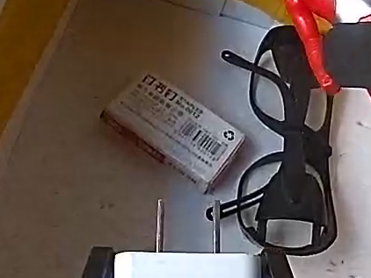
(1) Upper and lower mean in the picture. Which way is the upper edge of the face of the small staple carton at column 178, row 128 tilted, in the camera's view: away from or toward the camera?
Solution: Away from the camera.
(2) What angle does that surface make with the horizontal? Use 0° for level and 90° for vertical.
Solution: 2°.
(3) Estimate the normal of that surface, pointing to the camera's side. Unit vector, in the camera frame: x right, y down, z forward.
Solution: [0.16, -0.47, -0.87]
